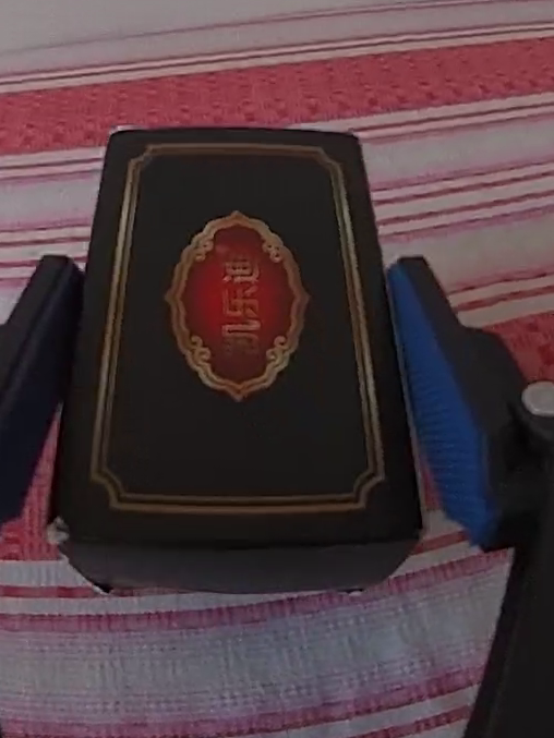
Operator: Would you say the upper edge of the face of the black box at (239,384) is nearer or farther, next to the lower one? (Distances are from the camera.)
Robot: Farther
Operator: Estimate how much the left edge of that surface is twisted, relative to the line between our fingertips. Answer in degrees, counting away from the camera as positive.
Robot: -2
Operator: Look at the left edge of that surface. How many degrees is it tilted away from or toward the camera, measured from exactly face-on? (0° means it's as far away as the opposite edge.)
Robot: 4° toward
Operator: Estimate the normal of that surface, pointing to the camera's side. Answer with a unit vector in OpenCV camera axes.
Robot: x=0.11, y=-0.44, z=-0.89
